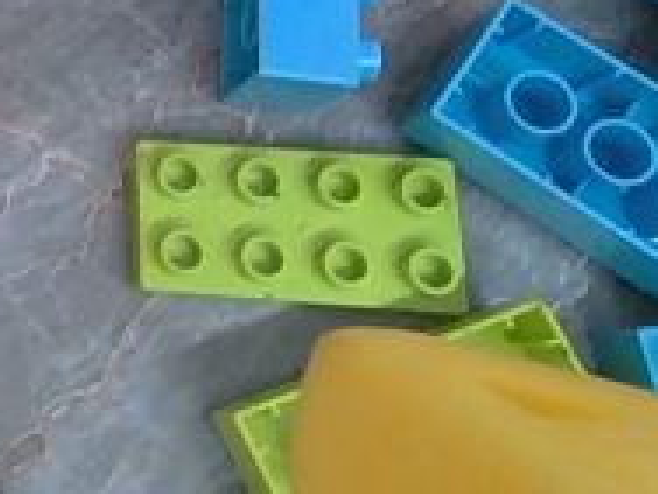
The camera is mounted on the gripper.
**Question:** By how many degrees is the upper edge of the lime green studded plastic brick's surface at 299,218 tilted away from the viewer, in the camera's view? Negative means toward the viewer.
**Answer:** 7

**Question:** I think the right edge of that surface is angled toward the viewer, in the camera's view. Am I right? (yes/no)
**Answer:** No.

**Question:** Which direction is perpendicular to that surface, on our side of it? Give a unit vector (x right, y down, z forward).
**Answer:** [0.29, -0.11, -0.95]

